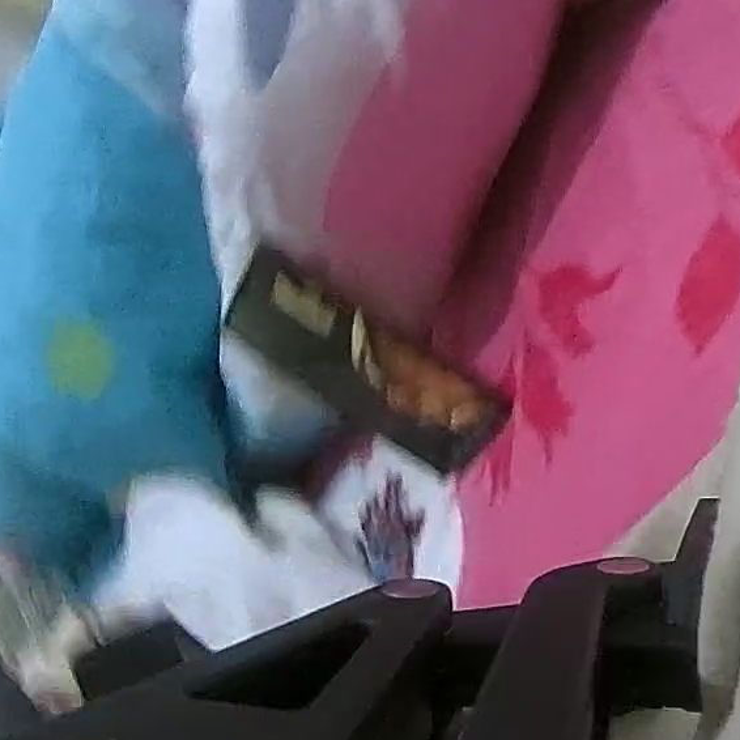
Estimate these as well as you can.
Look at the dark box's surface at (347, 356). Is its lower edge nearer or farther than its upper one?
Farther.
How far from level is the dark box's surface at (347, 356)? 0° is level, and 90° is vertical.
71 deg.
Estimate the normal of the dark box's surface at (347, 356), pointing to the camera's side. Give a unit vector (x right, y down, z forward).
(-0.36, 0.62, -0.70)
